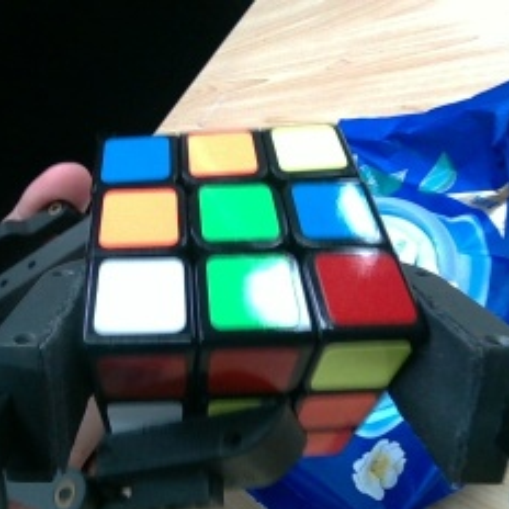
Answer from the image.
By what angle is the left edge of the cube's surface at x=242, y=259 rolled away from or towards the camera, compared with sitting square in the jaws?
0°
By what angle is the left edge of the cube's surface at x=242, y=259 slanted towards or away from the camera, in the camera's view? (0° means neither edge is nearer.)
6° towards the camera
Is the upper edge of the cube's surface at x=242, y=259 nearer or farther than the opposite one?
farther
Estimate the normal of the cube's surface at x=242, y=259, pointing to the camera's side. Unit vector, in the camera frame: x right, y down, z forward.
(0.10, -0.62, -0.78)
